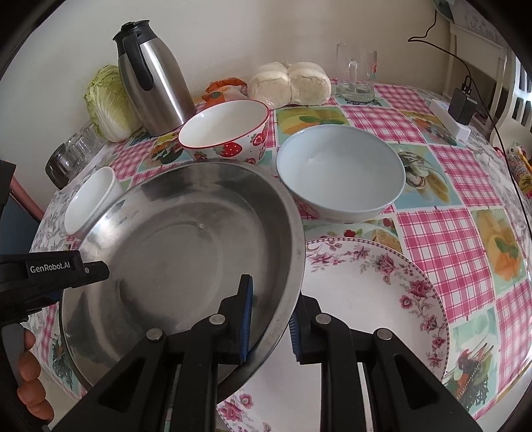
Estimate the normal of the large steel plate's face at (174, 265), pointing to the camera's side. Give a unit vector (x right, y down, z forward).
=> (-0.18, -0.56, -0.81)
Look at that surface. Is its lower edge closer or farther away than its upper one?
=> Closer
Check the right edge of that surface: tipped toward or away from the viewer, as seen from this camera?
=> Toward
